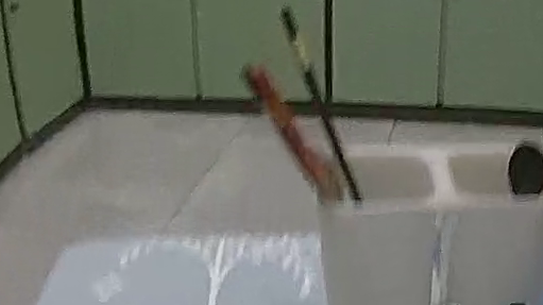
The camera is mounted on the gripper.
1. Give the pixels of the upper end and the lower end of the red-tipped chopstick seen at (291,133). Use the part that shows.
(249,65) and (335,201)
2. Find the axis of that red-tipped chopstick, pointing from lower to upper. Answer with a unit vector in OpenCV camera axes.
(-0.44, -0.62, -0.65)
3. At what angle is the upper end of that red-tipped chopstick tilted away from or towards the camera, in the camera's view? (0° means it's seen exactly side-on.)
41° towards the camera
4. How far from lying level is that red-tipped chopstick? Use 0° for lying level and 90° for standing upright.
60°
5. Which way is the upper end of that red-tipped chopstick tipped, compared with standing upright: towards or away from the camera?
towards the camera
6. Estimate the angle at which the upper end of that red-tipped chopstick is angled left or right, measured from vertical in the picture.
33° left
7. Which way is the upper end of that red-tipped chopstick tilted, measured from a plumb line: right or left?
left
